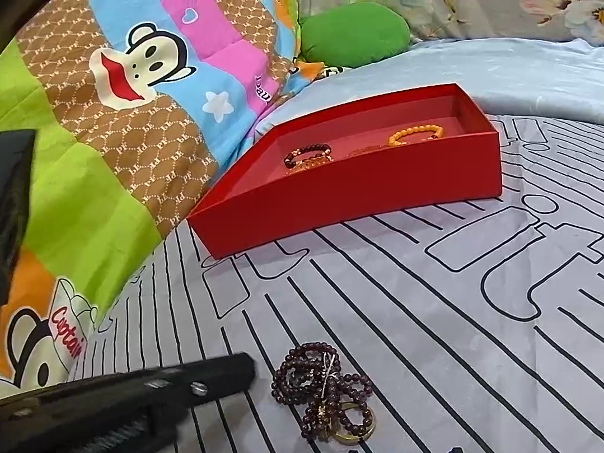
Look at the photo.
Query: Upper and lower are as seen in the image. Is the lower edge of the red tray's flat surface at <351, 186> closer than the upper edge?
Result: nope
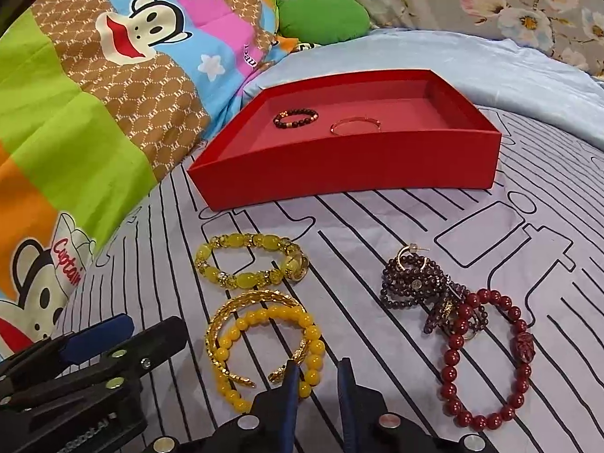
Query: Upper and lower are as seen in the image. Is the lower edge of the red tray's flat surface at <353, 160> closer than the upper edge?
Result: nope
